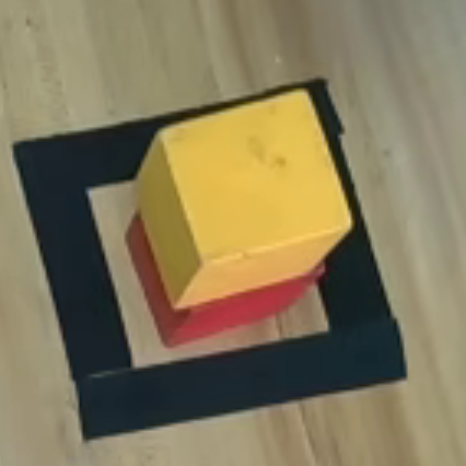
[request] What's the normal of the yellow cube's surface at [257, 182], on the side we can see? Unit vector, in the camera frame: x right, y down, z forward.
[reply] [0.21, -0.36, -0.91]
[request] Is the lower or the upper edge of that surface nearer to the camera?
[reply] Lower
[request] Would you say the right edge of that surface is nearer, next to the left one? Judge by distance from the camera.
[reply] No
